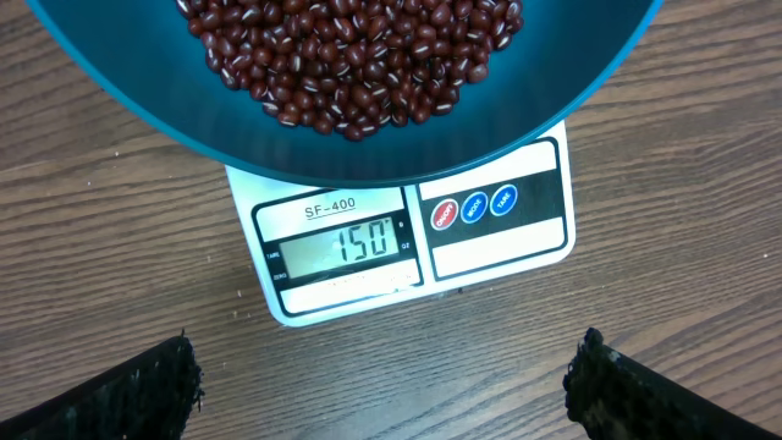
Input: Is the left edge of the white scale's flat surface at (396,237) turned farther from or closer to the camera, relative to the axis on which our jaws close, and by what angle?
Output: 6° closer to the camera
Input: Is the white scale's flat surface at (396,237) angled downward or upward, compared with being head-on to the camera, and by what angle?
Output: 16° downward
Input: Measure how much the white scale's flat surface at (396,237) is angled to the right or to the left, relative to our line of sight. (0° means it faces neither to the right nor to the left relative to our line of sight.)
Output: 7° to the right
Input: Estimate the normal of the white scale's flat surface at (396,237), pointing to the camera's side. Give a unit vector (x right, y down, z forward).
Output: (0.10, 0.22, -0.97)
